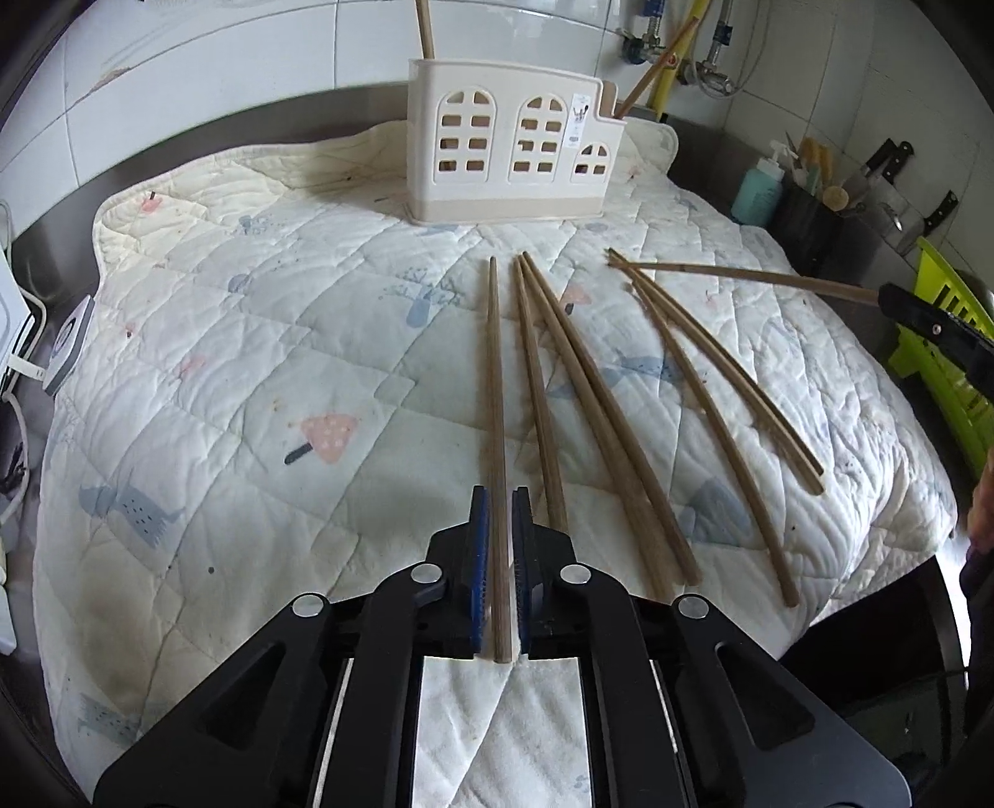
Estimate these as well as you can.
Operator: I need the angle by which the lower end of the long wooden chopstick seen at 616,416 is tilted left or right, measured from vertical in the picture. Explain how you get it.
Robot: Ends: lower 695,584; upper 522,253
Result: 28° right
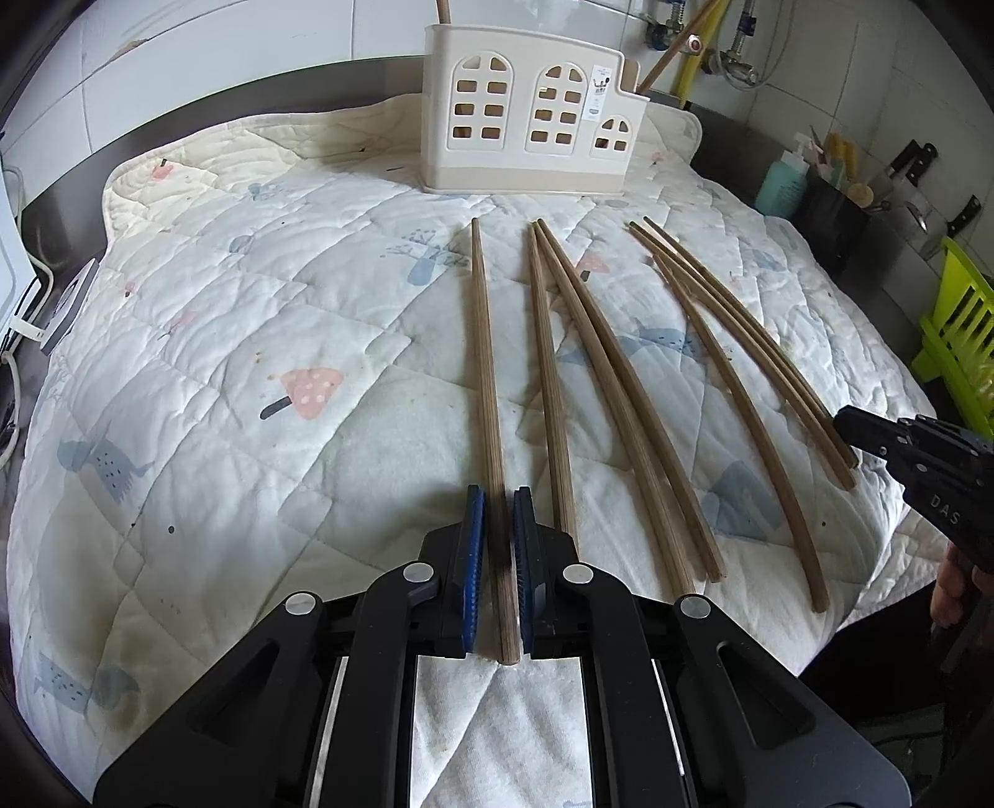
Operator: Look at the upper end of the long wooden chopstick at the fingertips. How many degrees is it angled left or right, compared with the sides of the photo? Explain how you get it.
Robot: Ends: upper 474,218; lower 511,664
Result: 5° left
